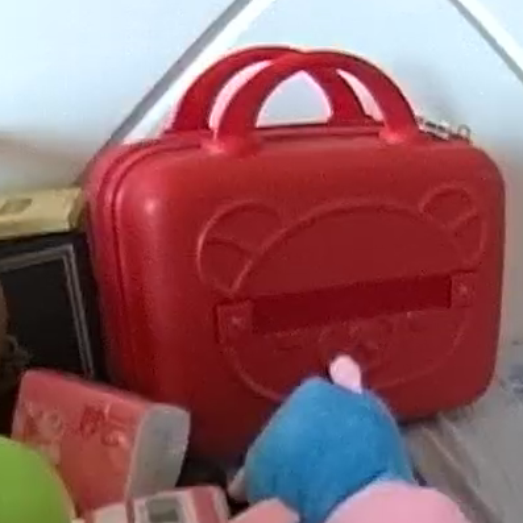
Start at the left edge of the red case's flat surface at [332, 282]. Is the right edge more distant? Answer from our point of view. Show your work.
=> Normal (right, down, forward): [0.41, 0.22, -0.88]
Result: yes
